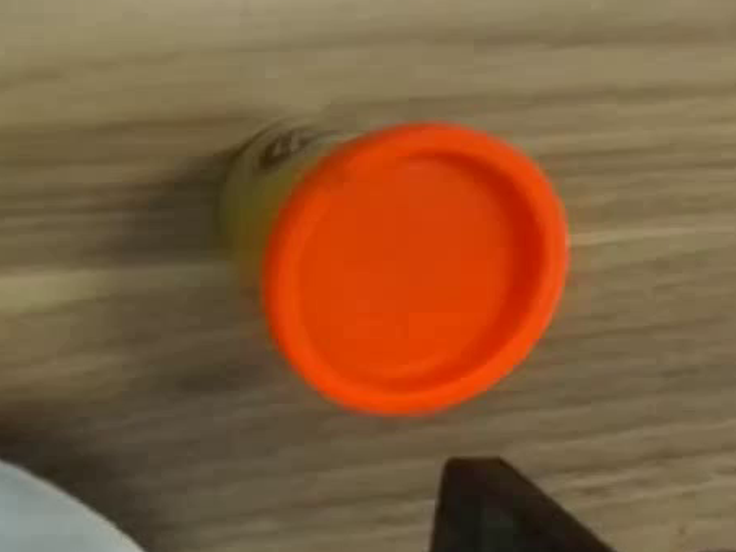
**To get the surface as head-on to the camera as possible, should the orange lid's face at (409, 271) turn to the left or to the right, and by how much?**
turn it 27 degrees to the left

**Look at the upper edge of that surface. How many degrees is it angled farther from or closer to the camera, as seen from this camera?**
19 degrees closer to the camera

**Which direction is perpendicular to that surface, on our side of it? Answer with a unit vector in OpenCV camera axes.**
[0.40, 0.29, -0.87]

